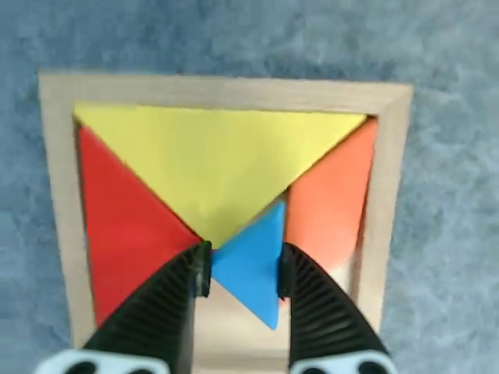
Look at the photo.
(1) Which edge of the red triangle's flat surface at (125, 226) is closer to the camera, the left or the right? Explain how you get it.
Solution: Normal (right, down, forward): (-0.10, 0.25, -0.96)
Result: Right.
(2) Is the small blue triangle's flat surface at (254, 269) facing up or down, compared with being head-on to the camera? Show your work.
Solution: Normal (right, down, forward): (-0.08, 0.28, -0.96)
Result: Down.
